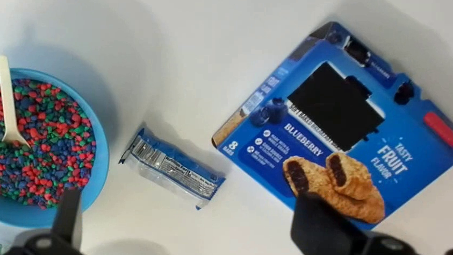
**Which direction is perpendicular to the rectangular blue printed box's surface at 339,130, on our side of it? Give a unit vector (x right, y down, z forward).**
(0.19, 0.29, -0.94)

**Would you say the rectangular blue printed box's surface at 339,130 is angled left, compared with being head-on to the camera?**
no

